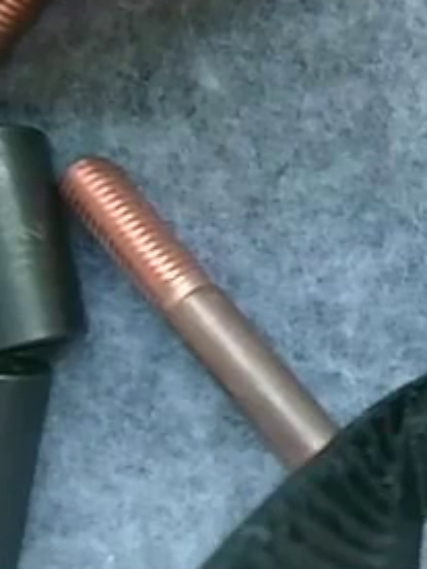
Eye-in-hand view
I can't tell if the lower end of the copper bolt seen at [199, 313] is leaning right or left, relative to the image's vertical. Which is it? right
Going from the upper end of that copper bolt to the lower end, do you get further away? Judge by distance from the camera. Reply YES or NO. NO
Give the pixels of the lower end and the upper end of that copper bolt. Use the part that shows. [315, 453] and [74, 163]
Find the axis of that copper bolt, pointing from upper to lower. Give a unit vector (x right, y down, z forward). (0.58, 0.75, -0.30)
